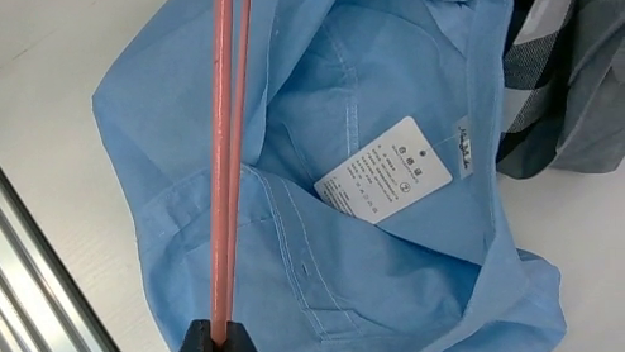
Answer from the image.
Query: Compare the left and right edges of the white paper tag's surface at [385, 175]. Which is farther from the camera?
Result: Left
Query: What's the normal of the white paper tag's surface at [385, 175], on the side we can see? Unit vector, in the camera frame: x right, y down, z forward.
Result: (-0.54, 0.29, -0.79)
